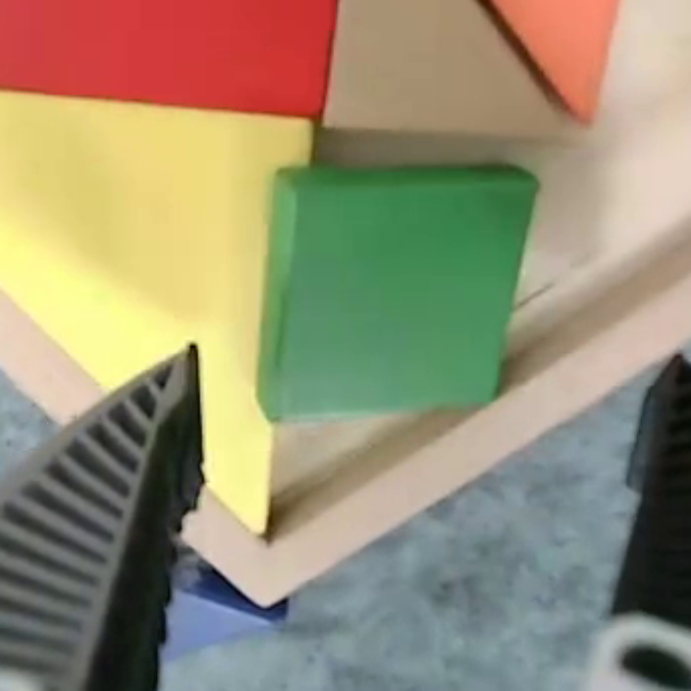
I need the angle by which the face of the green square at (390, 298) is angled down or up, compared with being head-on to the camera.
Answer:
Down by 24 degrees
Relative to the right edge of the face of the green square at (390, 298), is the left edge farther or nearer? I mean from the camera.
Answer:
Nearer
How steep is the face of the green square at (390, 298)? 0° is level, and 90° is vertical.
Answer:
8 degrees
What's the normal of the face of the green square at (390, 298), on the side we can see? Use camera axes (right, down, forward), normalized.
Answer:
x=0.20, y=0.45, z=-0.87
